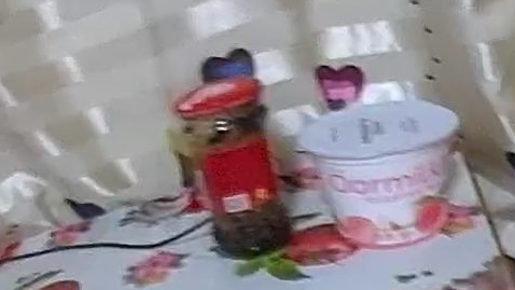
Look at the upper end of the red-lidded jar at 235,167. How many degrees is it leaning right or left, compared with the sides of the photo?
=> left by 15°
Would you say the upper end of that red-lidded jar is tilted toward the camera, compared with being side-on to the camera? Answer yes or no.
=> yes
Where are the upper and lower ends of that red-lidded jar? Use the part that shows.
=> 212,81 and 259,254
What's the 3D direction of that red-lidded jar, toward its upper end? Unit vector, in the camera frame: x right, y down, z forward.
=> (-0.23, -0.91, -0.34)
